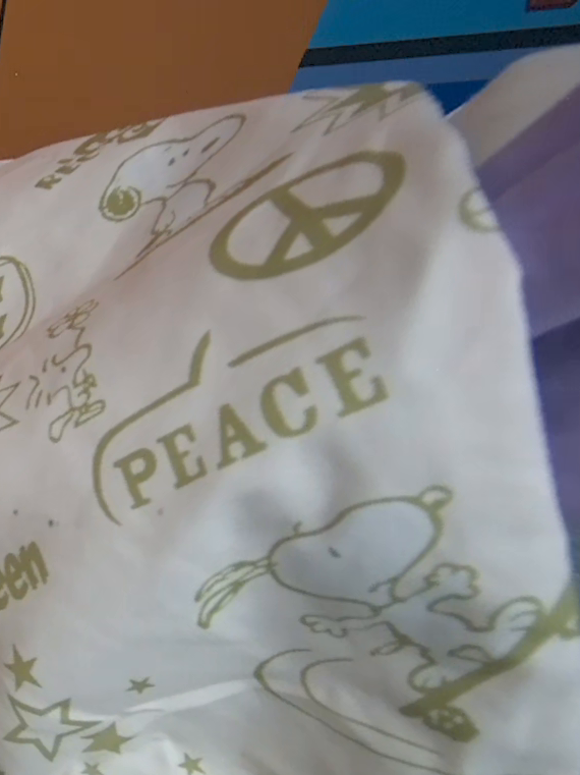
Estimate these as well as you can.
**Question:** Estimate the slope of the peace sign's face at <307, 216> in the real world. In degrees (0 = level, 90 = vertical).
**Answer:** 45°.

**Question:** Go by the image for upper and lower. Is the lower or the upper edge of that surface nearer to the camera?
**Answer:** The lower edge.

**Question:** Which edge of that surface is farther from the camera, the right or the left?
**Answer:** The left edge.

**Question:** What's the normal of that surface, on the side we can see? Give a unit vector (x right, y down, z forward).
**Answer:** [-0.29, -0.47, -0.83]

